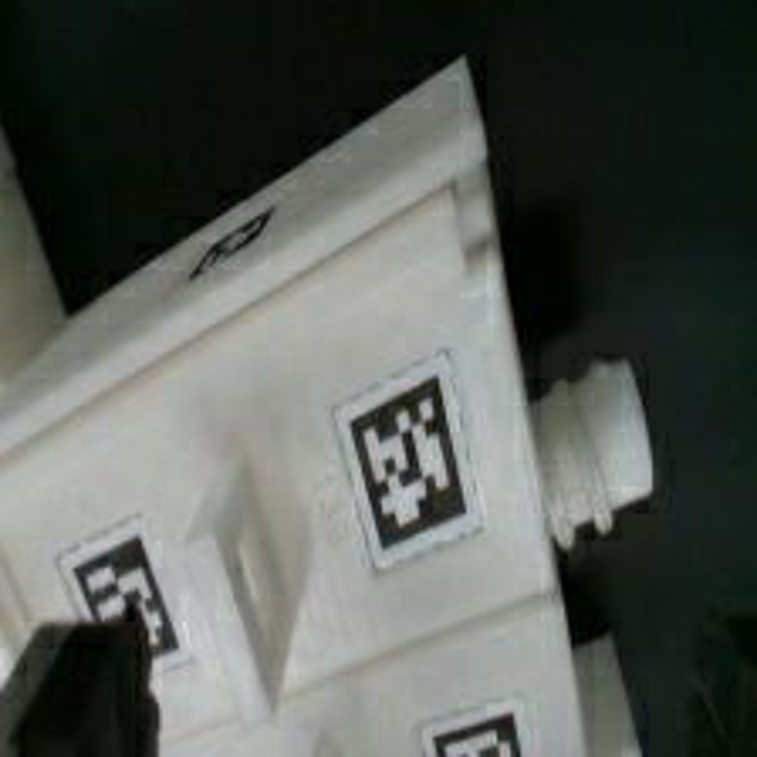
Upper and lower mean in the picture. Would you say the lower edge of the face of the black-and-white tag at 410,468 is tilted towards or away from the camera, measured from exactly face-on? Away from the camera
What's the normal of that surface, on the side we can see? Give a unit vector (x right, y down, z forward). x=-0.09, y=0.45, z=-0.89
